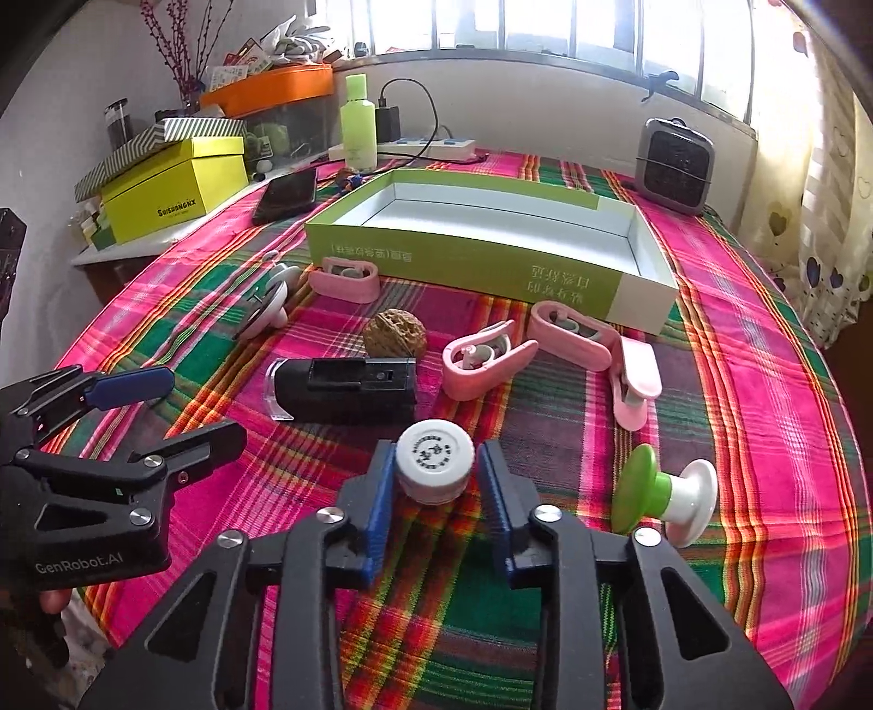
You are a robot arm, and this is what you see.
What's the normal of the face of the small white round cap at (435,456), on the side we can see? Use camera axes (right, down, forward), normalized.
(-0.05, -0.64, -0.77)
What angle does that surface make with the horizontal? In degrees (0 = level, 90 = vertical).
5°
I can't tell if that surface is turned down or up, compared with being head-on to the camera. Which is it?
up
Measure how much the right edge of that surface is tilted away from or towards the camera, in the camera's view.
4° towards the camera
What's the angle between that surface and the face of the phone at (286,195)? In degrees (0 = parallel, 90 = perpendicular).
3°
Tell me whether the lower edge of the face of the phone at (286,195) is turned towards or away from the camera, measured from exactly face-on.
towards the camera
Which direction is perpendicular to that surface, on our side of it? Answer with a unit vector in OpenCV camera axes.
(-0.01, -0.66, -0.75)
